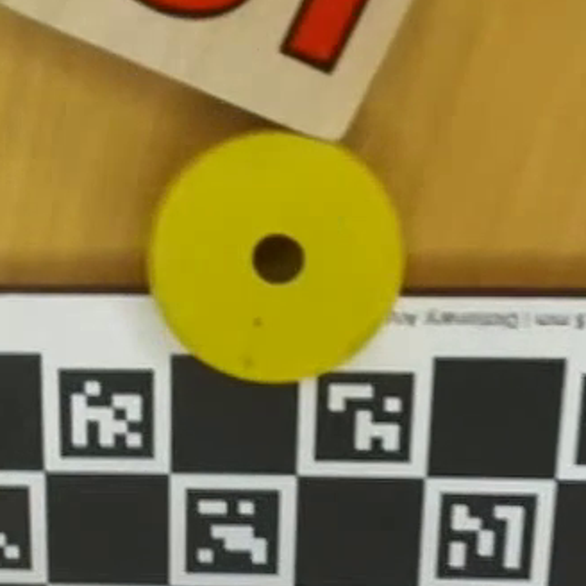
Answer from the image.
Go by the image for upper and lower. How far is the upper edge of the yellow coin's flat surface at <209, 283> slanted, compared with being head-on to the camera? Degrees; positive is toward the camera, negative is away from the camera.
3
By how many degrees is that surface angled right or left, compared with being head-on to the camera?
1° right
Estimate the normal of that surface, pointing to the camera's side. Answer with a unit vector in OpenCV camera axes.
(0.08, 0.06, -0.99)
